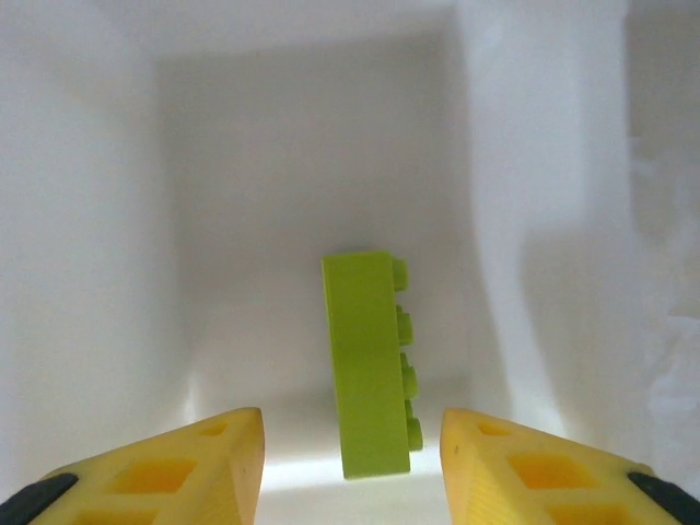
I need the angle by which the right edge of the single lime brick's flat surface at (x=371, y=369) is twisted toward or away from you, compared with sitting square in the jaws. 2° toward
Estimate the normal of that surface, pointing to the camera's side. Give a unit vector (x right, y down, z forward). x=-0.03, y=0.05, z=-1.00
